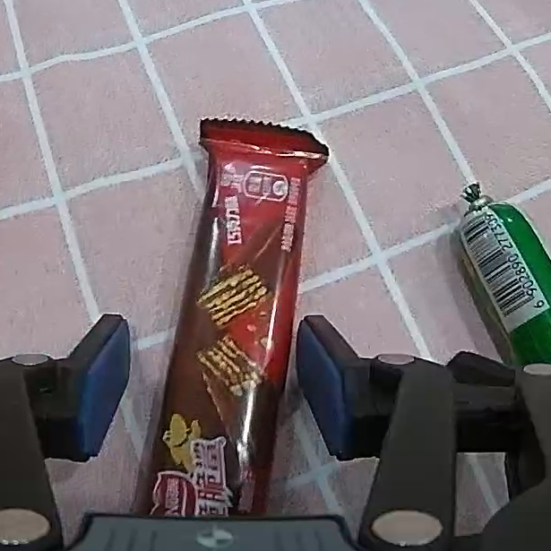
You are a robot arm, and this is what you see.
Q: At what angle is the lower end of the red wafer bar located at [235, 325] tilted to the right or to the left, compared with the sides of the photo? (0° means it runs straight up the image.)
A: 10° to the left
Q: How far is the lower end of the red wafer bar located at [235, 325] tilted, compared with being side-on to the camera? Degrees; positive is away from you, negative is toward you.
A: -17
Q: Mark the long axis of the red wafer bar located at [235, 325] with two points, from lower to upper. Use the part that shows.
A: [199, 525] and [269, 123]
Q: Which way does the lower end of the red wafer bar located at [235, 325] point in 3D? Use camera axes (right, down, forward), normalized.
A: [-0.13, 0.93, -0.35]
